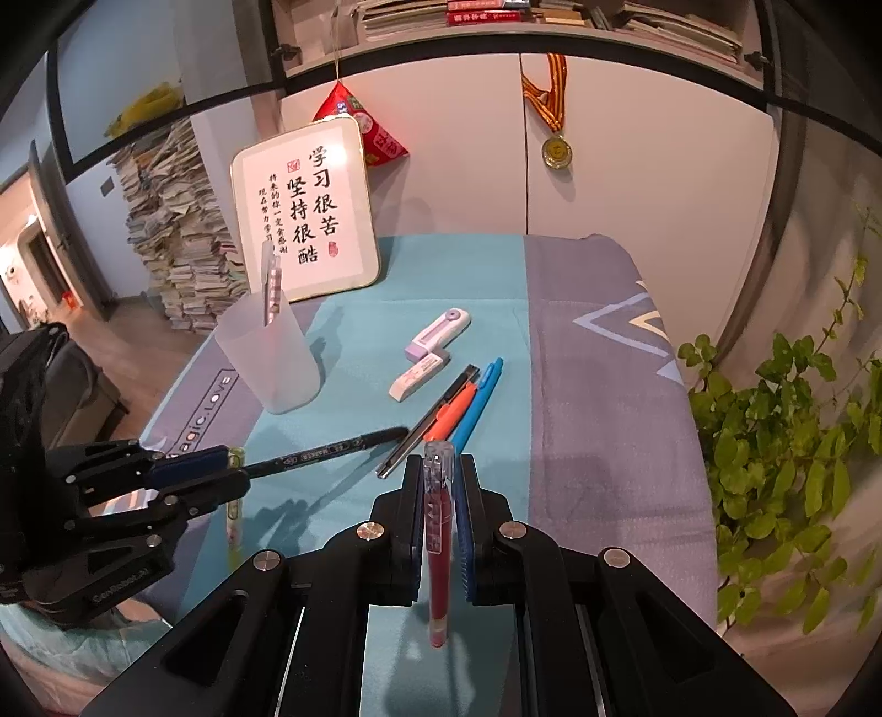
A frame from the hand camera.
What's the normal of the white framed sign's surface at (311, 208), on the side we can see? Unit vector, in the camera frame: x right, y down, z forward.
x=0.03, y=0.32, z=-0.95

